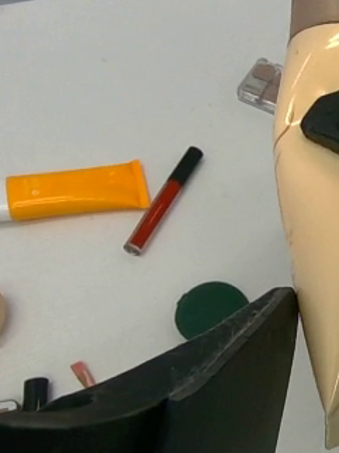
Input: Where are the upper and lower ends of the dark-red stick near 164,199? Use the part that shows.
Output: 198,148 and 130,252
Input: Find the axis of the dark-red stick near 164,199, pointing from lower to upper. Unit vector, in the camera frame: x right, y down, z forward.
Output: x=0.46, y=-0.79, z=0.40
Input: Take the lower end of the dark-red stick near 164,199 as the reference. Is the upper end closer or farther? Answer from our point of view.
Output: farther
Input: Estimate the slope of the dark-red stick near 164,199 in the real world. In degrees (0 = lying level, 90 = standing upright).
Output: 2 deg
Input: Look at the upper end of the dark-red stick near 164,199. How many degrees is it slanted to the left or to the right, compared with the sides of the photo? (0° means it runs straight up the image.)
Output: right by 33 deg
